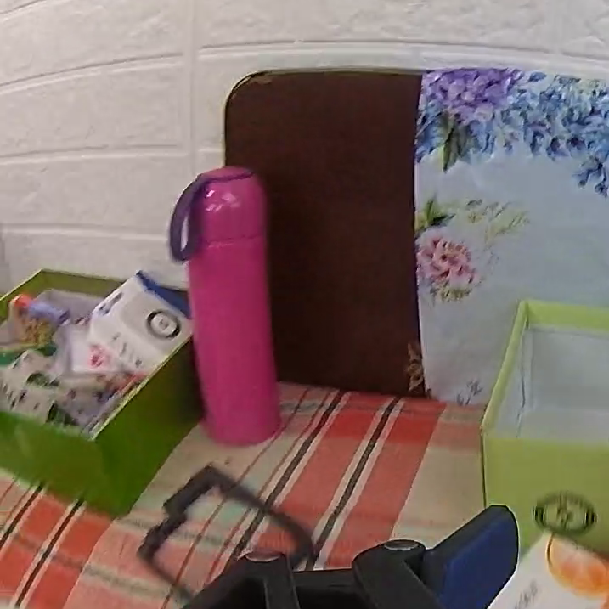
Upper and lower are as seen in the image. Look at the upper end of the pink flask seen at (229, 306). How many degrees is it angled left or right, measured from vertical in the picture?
5° left

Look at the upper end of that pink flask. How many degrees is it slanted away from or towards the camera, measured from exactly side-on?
21° towards

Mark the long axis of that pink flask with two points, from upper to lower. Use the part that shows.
(223, 167) and (249, 445)

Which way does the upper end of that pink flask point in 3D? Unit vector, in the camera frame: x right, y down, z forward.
(-0.06, -0.94, -0.34)

